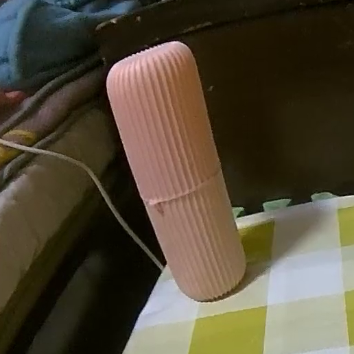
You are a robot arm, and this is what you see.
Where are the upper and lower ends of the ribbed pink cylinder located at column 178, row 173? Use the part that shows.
column 142, row 51 and column 223, row 295
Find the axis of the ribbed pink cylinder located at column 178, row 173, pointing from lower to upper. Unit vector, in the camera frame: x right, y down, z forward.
x=-0.34, y=-0.88, z=-0.34
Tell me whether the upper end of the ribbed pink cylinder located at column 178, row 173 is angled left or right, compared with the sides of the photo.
left
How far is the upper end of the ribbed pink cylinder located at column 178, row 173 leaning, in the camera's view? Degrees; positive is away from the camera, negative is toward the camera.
-21
